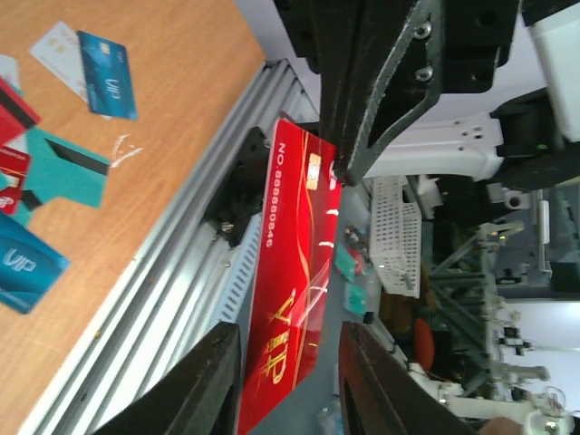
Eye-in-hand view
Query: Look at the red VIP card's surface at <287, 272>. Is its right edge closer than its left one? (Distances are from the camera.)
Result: Nope.
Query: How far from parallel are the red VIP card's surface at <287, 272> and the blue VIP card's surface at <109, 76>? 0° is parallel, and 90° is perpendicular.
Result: 16°.
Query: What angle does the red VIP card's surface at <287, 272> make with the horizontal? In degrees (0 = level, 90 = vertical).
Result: 17°.
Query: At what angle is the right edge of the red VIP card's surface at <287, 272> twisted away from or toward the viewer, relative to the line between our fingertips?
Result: Away by 61°.
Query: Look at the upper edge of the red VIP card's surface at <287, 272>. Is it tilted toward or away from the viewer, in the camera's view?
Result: Toward.
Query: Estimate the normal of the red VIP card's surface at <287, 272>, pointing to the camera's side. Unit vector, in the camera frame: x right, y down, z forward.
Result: [0.87, 0.13, -0.47]
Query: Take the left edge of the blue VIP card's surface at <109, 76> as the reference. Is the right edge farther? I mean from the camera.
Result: Yep.
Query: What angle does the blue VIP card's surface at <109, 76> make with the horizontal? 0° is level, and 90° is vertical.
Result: 1°.
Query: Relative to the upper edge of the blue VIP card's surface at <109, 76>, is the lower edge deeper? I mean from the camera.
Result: Nope.
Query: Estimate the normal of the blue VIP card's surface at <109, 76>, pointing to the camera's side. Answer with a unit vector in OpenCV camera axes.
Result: [0.83, -0.15, -0.53]
